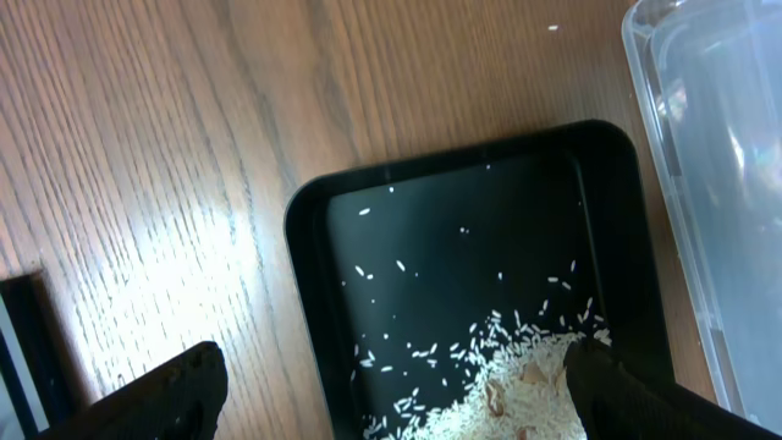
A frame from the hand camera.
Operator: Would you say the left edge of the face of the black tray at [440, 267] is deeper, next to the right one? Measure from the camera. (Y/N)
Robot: N
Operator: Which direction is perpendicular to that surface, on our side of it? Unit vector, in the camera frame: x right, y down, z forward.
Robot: x=0.09, y=0.05, z=-0.99
